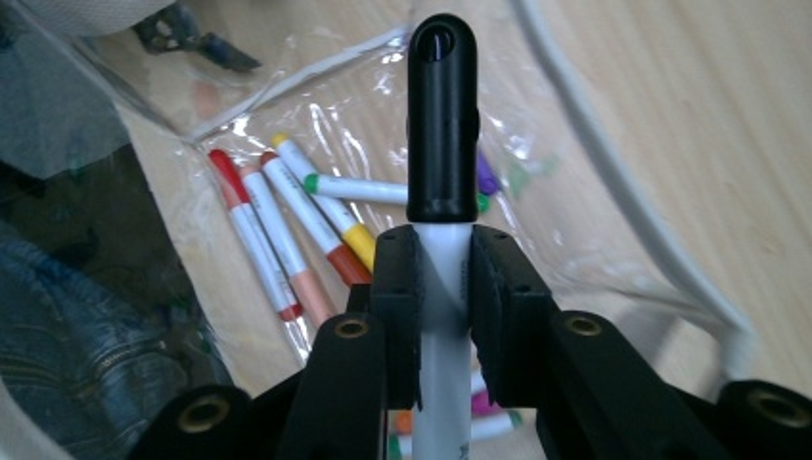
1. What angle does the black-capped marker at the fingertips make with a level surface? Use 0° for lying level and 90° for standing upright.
11 deg
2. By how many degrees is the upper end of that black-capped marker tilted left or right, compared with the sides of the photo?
0 deg
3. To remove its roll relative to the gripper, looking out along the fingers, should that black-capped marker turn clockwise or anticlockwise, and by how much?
Turn it 1 deg clockwise
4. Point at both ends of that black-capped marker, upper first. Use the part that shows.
(x=443, y=14) and (x=443, y=223)
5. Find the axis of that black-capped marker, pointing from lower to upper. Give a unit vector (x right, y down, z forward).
(-0.01, -1.00, -0.08)
